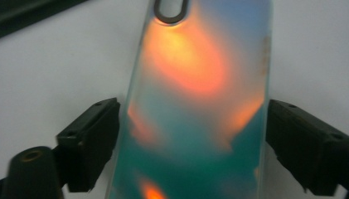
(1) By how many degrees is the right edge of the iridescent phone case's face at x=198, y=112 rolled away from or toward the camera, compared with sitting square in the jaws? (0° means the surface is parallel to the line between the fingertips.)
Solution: 1° toward
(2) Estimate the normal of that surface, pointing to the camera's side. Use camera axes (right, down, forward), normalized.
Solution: [0.01, -0.20, -0.98]
